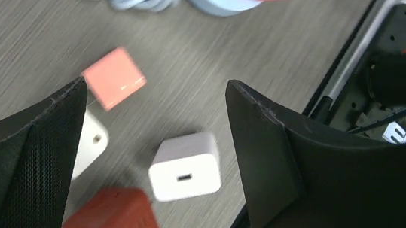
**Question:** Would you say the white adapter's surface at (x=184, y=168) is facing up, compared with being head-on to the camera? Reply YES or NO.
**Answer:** NO

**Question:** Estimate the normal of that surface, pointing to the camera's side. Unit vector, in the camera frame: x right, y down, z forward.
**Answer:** [-0.04, 0.27, -0.96]

